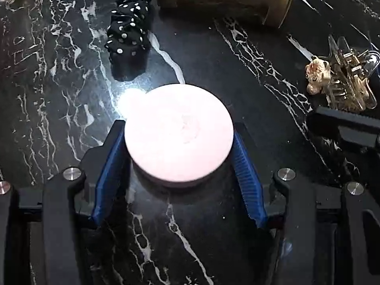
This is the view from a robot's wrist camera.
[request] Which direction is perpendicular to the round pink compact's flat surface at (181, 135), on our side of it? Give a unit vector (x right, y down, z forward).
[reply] (0.10, -0.31, -0.95)
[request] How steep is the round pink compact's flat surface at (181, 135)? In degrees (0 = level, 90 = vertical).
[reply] 4 degrees
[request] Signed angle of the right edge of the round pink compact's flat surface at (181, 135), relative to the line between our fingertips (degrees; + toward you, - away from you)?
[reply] -2
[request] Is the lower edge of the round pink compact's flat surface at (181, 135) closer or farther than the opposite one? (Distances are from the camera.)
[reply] closer
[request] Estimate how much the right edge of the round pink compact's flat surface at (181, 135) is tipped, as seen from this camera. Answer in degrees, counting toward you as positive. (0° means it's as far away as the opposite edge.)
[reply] -4
